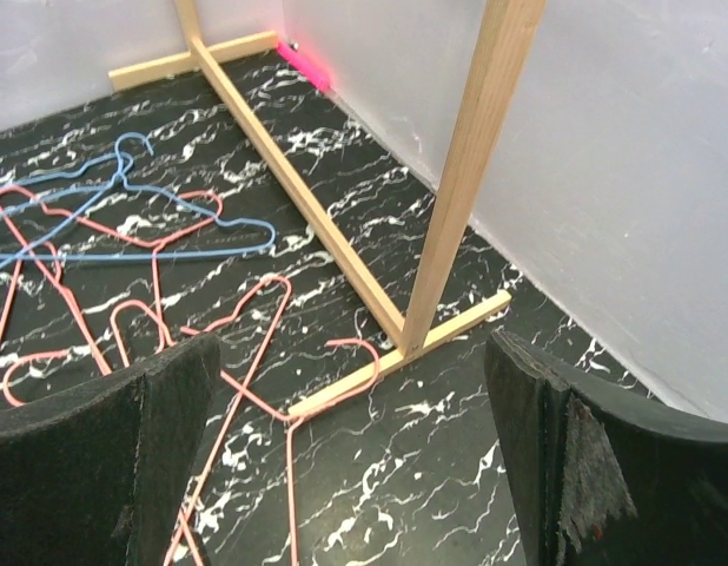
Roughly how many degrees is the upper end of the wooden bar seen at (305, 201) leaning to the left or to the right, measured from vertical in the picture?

35 deg left.

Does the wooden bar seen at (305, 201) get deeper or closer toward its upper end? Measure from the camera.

Deeper.

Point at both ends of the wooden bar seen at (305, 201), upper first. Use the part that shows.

(191, 40) and (402, 338)

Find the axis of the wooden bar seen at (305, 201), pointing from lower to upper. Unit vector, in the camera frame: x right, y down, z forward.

x=-0.52, y=-0.73, z=0.44

